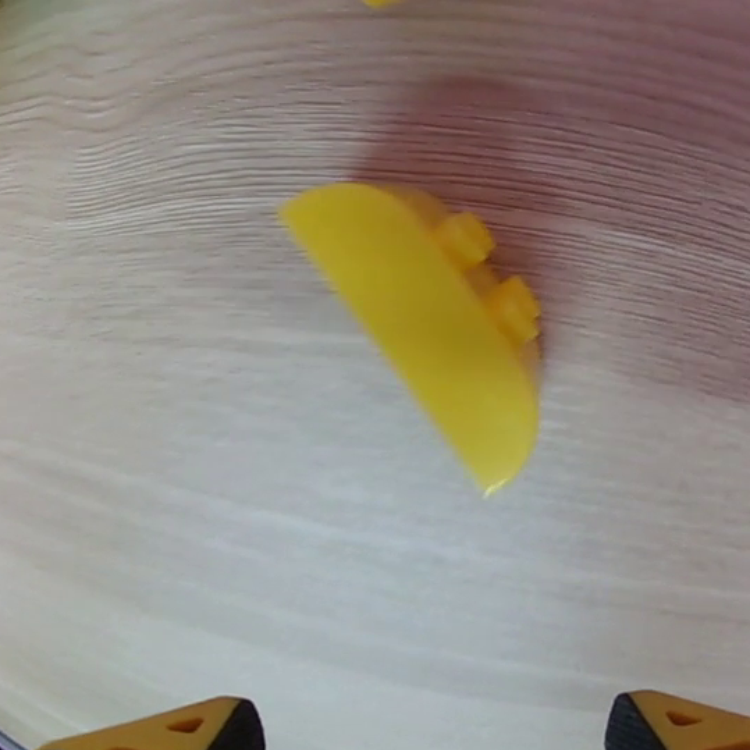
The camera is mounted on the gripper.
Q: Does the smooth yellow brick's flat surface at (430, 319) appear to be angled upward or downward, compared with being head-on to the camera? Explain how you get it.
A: Normal (right, down, forward): (-0.28, 0.31, -0.91)
Result: downward
